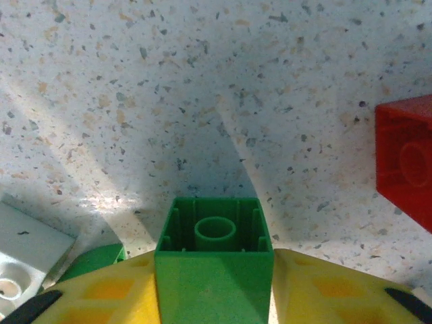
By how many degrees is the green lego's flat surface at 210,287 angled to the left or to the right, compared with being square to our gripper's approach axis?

To the right by 1°

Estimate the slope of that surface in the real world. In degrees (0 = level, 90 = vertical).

2°

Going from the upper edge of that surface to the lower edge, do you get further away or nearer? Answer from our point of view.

Further away

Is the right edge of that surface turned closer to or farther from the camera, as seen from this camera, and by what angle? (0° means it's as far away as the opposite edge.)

0°

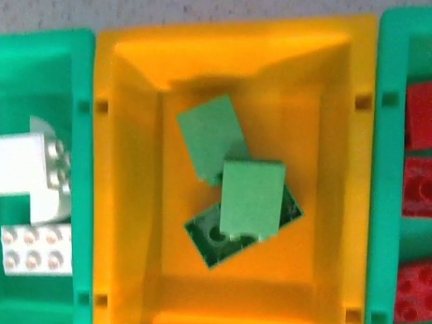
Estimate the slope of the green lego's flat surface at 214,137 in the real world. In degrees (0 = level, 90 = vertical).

4°

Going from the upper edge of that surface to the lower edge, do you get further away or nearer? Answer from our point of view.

Nearer

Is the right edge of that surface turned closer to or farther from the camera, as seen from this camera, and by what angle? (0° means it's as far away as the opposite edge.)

Closer to the camera by 4°

